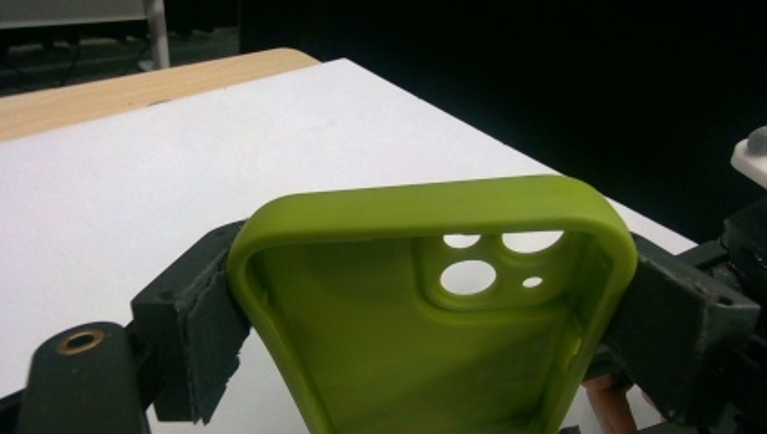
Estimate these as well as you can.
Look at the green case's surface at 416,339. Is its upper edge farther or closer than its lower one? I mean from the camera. closer
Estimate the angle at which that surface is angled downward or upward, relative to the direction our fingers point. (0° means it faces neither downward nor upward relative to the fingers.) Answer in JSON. {"direction": "down", "degrees": 14}
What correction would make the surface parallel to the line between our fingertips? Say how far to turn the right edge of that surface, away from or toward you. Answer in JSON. {"turn": "toward", "degrees": 1}
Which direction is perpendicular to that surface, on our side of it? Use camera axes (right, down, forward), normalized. x=0.02, y=0.52, z=-0.85
